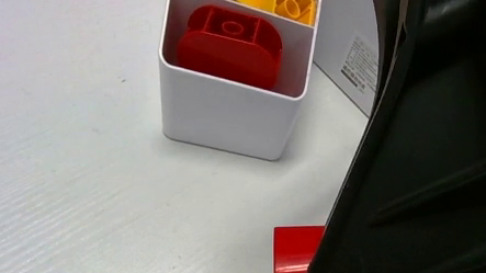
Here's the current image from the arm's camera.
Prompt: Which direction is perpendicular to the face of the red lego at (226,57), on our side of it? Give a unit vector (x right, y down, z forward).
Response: (-0.11, 0.61, -0.79)

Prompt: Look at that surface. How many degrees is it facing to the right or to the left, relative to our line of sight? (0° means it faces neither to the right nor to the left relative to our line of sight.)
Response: 9° to the left

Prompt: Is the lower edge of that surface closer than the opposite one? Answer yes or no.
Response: No

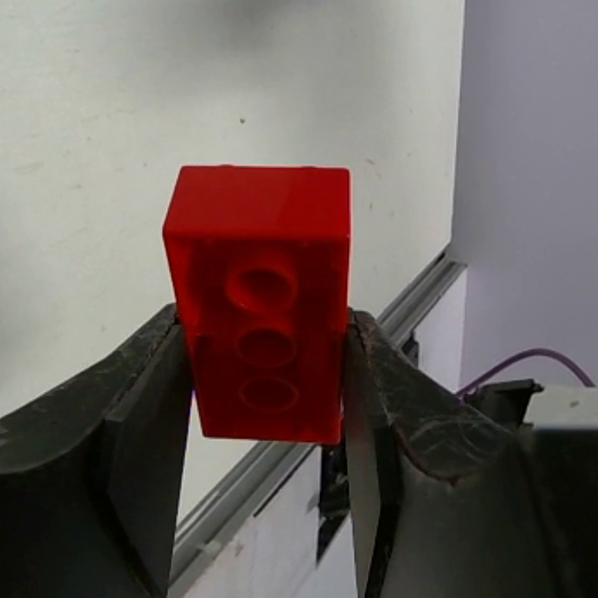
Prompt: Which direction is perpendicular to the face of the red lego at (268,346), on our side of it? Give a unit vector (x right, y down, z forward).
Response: (-0.03, 0.71, -0.70)

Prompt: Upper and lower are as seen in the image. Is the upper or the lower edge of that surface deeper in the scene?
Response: The lower edge

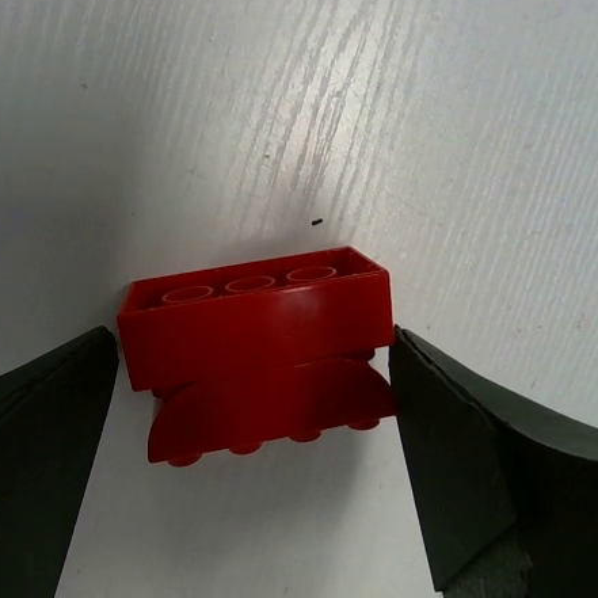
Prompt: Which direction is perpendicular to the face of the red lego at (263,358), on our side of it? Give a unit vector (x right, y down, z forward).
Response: (0.20, 0.19, -0.96)

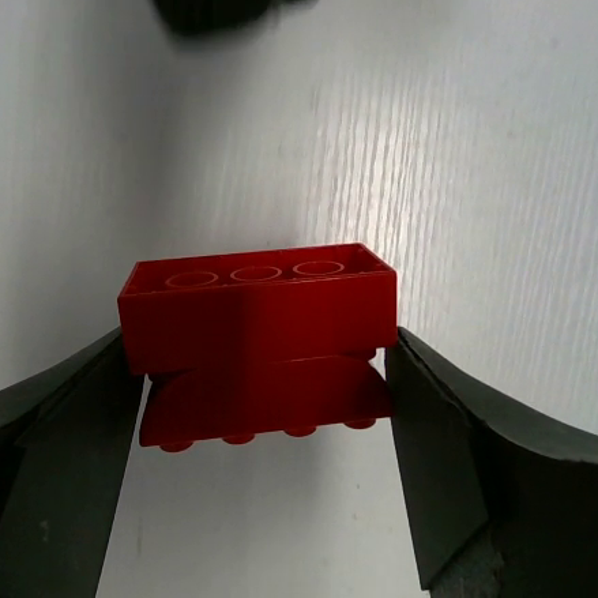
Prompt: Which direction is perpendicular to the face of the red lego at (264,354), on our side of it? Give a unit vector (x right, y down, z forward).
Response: (0.14, 0.31, -0.94)

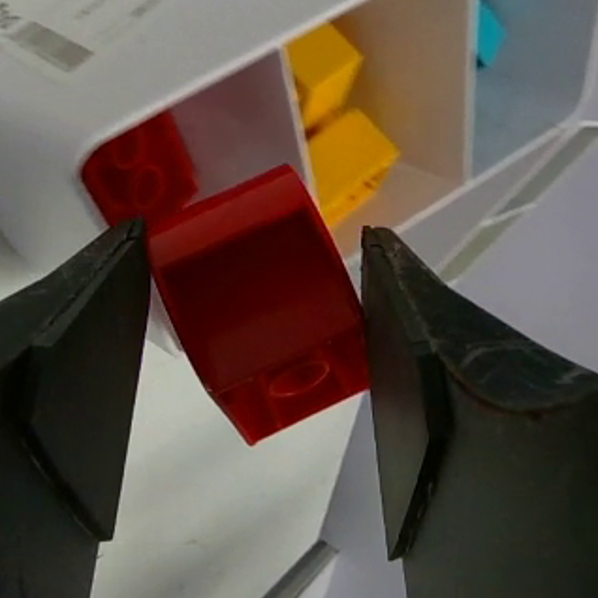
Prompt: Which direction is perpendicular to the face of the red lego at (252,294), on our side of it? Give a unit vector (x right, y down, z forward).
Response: (0.10, 0.12, -0.99)

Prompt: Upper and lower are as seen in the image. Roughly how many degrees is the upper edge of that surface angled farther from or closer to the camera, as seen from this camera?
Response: 6° closer to the camera

